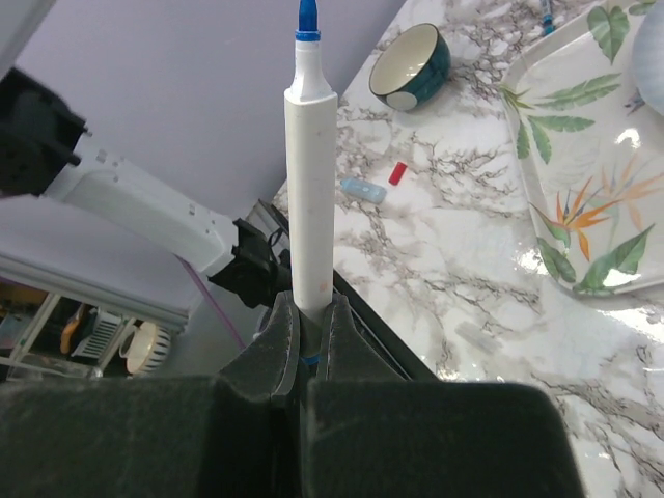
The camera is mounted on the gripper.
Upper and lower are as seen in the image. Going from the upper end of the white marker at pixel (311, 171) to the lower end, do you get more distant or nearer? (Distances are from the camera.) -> more distant
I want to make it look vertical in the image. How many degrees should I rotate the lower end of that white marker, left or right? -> turn it left by 1°
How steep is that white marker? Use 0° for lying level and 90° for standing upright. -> 40°
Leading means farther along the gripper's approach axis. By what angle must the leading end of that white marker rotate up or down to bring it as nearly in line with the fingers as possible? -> turn it down by 75°
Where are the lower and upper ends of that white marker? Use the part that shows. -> (313, 322) and (309, 0)
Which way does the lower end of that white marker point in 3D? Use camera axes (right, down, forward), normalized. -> [-0.02, 0.83, 0.56]
